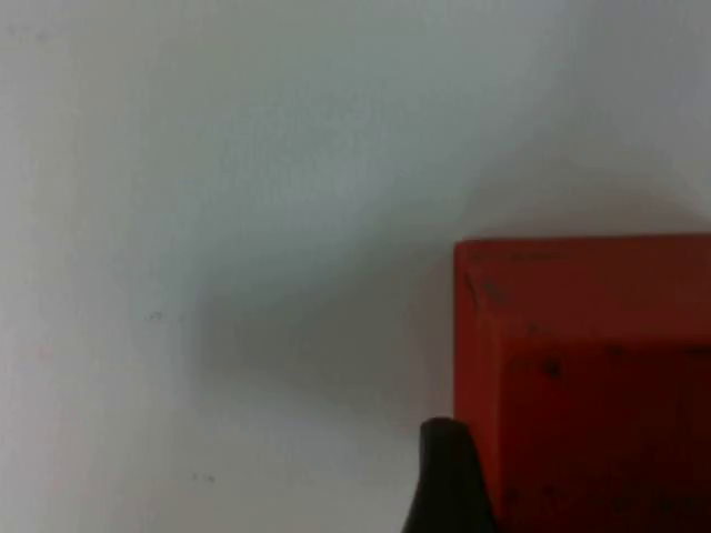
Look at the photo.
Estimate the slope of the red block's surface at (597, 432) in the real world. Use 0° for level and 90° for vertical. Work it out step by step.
Normal (right, down, forward): [-0.15, 0.09, -0.99]
Up: [-0.02, 0.25, -0.97]
Result: 12 degrees
